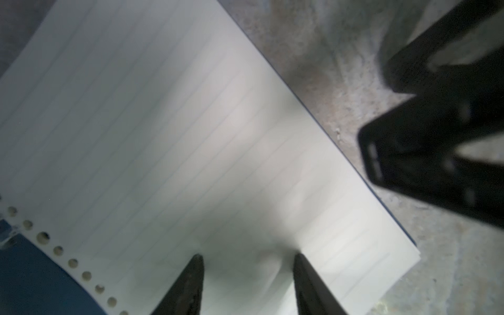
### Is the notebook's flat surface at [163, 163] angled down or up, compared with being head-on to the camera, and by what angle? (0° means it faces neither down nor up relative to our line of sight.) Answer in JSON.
{"direction": "down", "degrees": 12}

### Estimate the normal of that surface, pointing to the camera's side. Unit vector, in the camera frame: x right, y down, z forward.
x=0.01, y=0.17, z=-0.99

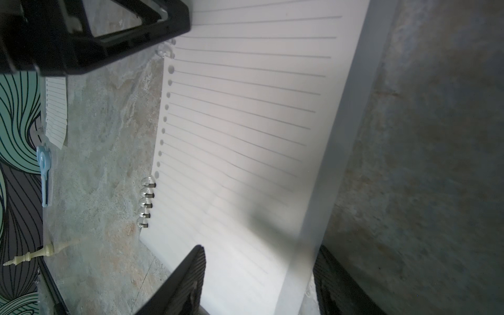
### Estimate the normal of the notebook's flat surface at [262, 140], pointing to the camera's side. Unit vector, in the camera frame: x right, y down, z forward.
x=-0.52, y=0.07, z=-0.85

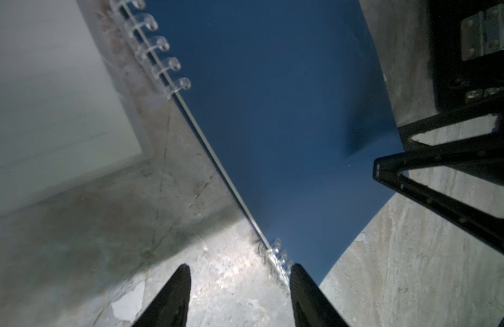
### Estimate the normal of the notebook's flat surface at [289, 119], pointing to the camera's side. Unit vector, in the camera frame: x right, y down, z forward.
x=0.41, y=0.09, z=-0.91

